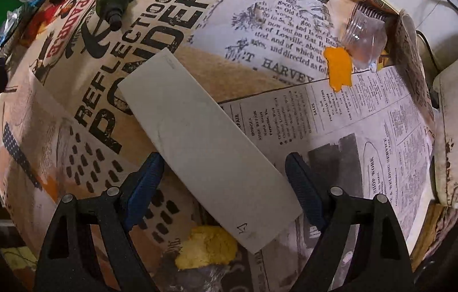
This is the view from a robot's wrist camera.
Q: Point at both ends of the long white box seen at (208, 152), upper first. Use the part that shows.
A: (141, 64) and (282, 232)
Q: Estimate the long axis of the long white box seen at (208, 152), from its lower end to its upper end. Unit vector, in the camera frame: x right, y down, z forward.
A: [-0.65, -0.76, 0.02]
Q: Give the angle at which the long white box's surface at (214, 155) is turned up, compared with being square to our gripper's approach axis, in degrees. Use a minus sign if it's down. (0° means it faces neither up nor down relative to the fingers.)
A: 32
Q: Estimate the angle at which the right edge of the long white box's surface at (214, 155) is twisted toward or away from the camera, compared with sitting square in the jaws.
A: 2 degrees away from the camera
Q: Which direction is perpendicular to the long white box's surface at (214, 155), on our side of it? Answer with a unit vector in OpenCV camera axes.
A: [0.07, -0.09, -0.99]
